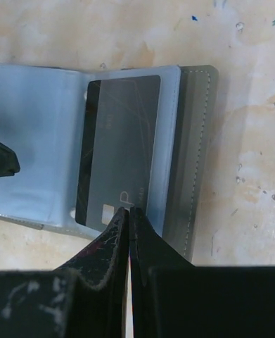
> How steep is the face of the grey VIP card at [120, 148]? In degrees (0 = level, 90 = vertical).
20°
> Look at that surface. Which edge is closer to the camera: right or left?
the right edge
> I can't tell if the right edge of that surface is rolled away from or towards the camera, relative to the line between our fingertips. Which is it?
towards the camera
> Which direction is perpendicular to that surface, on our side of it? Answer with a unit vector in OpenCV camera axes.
(-0.60, -0.02, -0.80)
